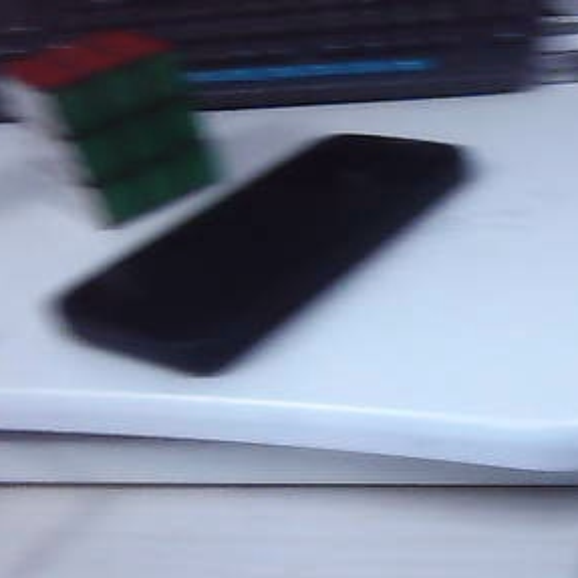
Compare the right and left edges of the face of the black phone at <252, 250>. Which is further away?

left

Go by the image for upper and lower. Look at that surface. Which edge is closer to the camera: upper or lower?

lower

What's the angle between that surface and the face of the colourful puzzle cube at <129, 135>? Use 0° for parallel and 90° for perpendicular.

90°

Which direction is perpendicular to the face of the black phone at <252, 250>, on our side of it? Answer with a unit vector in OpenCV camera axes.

(-0.24, -0.86, -0.46)

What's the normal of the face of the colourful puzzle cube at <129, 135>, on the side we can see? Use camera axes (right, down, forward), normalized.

(0.52, 0.28, -0.81)

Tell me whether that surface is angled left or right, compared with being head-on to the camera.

right

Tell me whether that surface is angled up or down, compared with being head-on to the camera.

down

